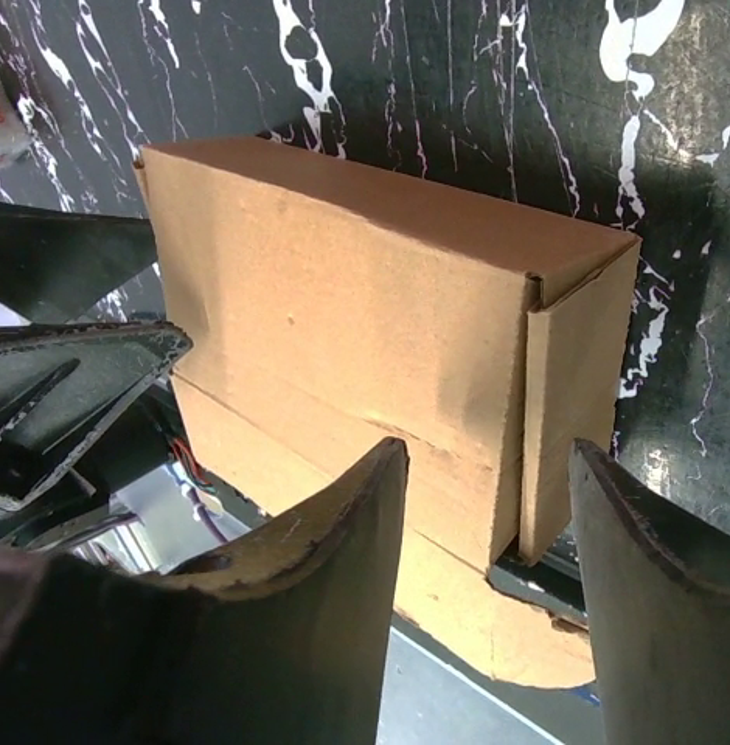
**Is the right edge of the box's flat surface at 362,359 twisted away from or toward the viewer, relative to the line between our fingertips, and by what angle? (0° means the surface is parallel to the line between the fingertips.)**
toward by 37°

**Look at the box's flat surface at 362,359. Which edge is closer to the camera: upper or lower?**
upper

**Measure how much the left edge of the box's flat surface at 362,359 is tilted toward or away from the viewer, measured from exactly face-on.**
away by 51°

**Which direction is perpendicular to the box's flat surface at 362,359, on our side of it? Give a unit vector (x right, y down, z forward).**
[-0.74, 0.32, -0.59]

